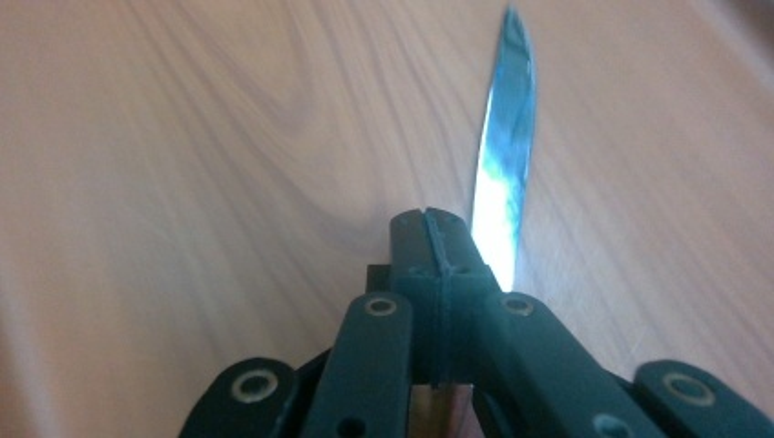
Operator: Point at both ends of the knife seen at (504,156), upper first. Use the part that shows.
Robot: (519,7) and (491,289)
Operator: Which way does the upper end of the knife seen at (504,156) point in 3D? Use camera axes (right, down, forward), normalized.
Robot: (0.15, -0.98, 0.16)
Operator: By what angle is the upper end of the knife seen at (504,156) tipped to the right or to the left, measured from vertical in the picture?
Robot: To the right by 6 degrees
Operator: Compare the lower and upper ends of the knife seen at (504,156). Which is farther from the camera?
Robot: The upper end
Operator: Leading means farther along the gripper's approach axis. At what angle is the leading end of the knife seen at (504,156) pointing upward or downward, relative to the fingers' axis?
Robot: Upward by 63 degrees
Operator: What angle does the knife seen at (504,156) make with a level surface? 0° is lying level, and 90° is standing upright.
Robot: 1 degree
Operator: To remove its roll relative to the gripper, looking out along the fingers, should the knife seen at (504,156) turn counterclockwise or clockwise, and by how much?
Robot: Turn it counterclockwise by 9 degrees
